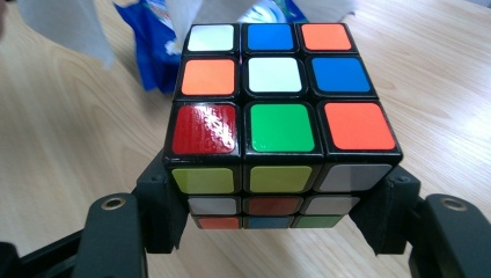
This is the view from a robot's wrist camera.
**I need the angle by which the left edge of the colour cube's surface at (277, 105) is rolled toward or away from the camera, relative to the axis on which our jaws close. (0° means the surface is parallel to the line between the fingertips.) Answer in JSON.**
{"direction": "away", "degrees": 1}

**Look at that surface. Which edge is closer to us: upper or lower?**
The lower edge.

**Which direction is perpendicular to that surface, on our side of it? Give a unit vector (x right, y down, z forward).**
(-0.01, -0.49, -0.87)

